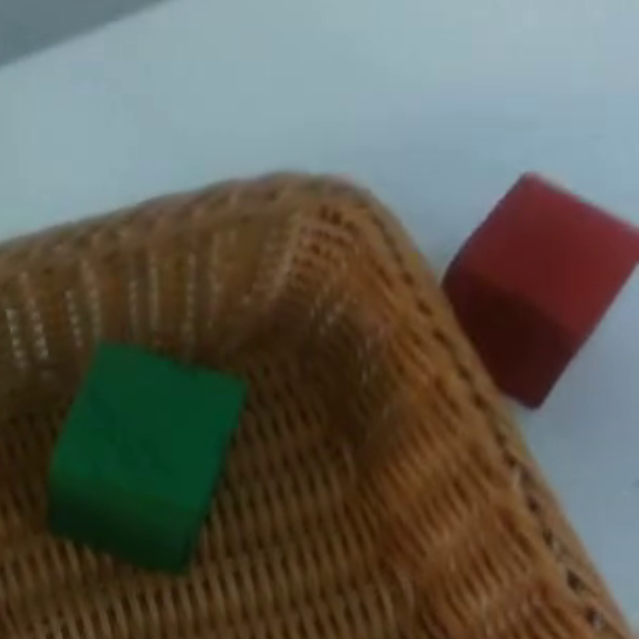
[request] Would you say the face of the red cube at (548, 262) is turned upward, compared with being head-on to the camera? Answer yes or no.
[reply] yes
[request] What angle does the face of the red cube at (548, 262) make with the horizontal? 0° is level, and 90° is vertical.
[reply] 3°
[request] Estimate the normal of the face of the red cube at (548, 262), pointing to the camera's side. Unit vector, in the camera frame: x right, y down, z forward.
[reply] (0.15, -0.54, -0.83)
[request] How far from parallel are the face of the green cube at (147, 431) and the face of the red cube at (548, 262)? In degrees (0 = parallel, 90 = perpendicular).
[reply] 1°
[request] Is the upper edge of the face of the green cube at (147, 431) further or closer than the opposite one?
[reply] further
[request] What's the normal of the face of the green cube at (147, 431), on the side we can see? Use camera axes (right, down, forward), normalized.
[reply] (0.14, -0.55, -0.82)
